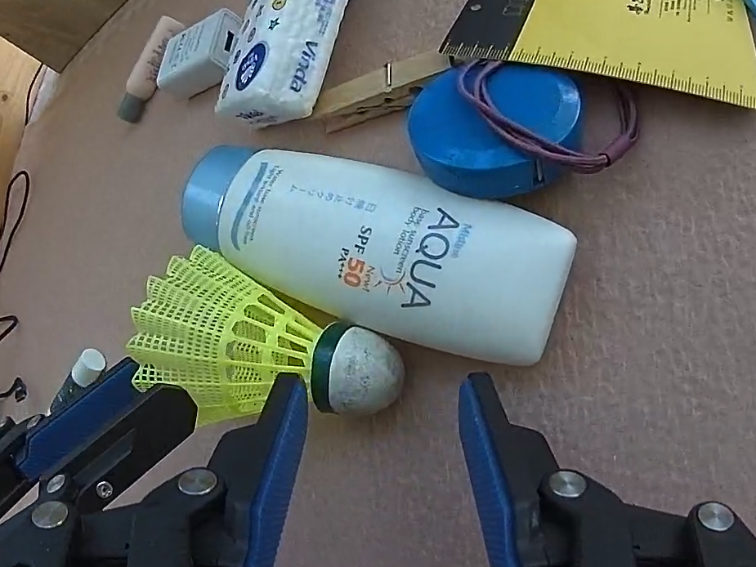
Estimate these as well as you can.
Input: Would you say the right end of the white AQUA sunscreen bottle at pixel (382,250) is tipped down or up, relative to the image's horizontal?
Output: Down
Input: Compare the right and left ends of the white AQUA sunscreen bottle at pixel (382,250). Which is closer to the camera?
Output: Right
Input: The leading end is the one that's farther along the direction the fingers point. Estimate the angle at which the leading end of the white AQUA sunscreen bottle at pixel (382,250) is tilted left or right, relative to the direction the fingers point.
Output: Left by 56 degrees
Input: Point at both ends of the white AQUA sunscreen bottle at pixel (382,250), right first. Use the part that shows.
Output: (558,311) and (207,190)
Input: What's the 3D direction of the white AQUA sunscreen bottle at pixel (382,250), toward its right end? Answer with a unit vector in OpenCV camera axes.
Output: x=0.81, y=0.31, z=-0.49
